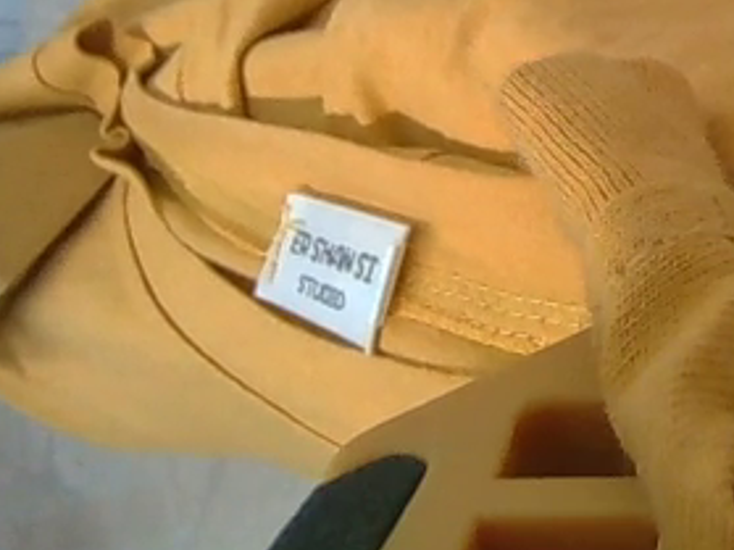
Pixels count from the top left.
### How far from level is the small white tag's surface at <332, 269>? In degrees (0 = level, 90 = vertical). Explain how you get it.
Normal (right, down, forward): (-0.86, 0.10, -0.50)
Up: (-0.88, 0.08, -0.47)
Result: 3 deg.

